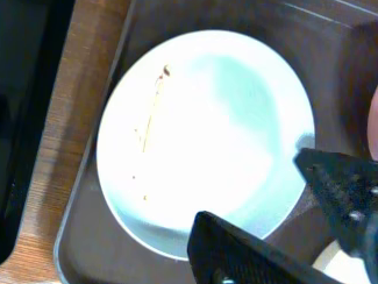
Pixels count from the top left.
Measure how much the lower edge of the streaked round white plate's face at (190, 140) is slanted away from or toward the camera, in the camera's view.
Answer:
13 deg away.
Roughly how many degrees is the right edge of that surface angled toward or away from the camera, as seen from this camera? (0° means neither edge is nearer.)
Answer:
32 deg away.
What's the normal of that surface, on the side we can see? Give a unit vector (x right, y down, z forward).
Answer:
x=0.52, y=0.19, z=-0.83
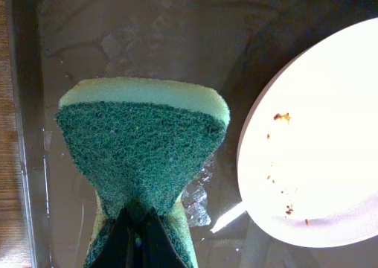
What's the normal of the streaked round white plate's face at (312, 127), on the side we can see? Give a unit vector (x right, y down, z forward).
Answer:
x=0.24, y=0.37, z=-0.90
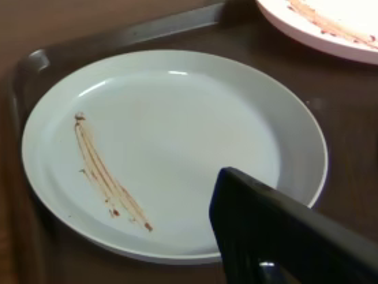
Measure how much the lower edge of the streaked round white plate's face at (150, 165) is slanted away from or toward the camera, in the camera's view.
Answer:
41 deg toward.
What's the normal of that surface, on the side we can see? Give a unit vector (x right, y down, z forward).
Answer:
x=0.01, y=-0.69, z=-0.72
